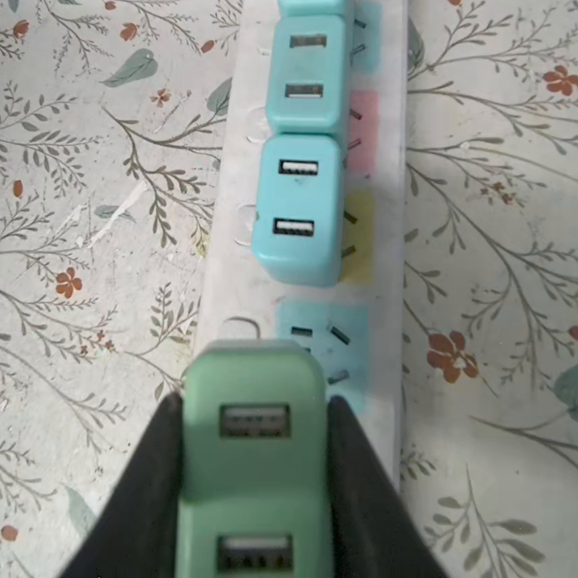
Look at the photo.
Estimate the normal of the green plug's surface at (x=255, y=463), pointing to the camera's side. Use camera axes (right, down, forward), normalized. (0.04, -0.01, -1.00)
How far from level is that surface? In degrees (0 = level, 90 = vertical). 12°
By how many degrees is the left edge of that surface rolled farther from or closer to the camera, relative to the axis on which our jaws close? 2° farther
